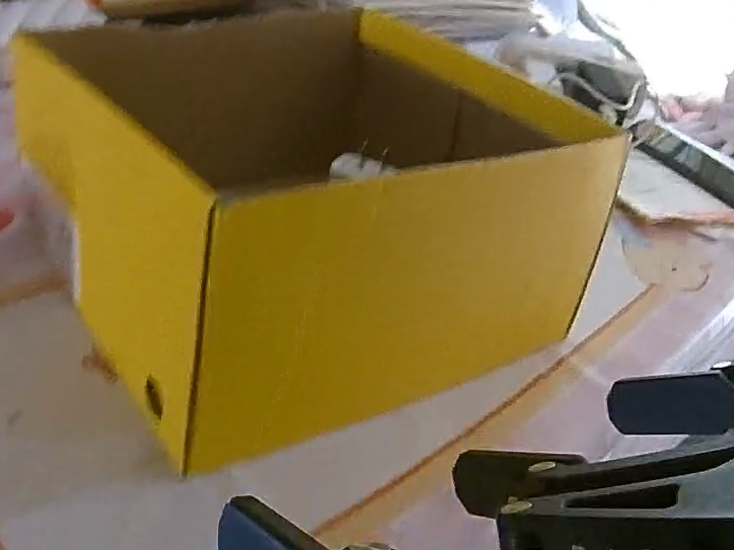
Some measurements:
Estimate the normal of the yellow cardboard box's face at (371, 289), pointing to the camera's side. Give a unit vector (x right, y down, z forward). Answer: [0.60, 0.53, -0.61]
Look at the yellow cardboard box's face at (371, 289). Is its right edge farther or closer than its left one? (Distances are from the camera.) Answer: Farther
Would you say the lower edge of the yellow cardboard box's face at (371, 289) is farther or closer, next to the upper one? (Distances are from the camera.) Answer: Farther
